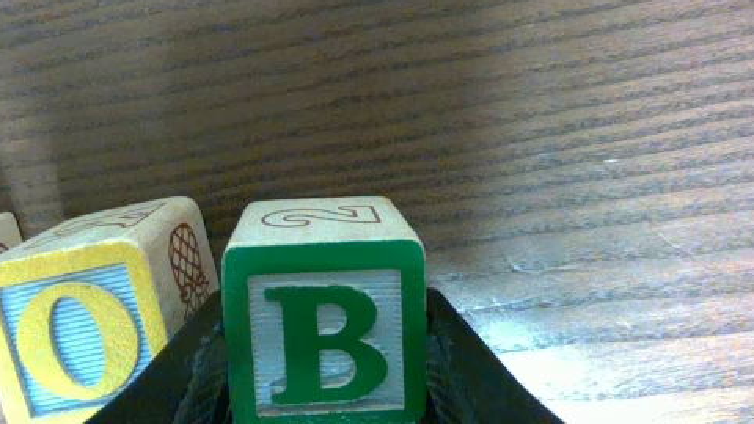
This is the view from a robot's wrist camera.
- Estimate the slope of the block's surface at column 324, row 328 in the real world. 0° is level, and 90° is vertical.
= 5°
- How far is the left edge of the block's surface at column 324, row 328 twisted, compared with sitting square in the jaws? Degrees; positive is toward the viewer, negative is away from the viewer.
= 1
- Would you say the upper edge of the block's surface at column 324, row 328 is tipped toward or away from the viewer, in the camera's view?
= toward
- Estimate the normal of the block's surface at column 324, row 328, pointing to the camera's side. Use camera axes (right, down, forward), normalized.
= (0.13, 0.18, -0.98)
